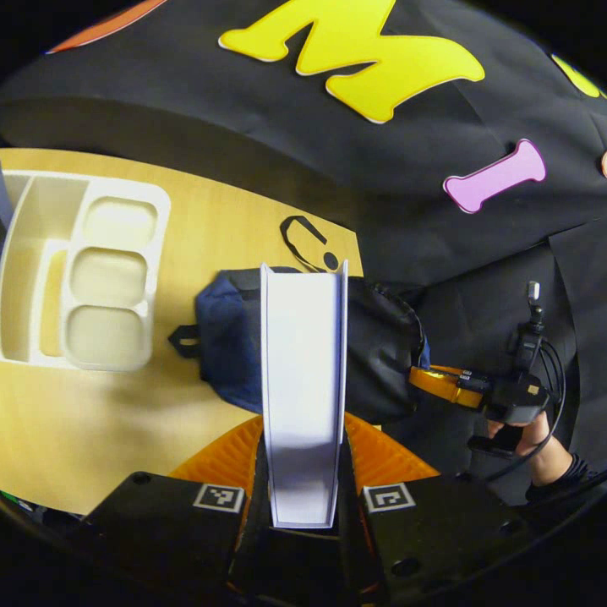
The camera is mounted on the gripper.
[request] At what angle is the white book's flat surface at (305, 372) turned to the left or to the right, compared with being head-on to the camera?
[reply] Right by 2°
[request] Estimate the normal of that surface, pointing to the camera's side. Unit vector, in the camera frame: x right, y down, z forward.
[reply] x=0.02, y=-0.04, z=-1.00
